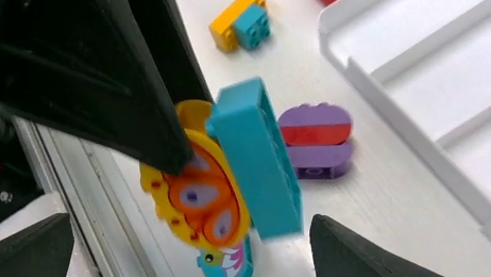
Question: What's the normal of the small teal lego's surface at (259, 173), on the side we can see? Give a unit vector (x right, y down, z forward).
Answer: [-0.01, 0.44, -0.90]

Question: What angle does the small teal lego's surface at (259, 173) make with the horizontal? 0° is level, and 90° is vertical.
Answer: 53 degrees

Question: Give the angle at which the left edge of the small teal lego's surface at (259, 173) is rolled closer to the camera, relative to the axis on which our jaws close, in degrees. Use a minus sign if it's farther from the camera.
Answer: -5

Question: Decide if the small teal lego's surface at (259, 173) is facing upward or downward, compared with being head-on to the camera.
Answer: down

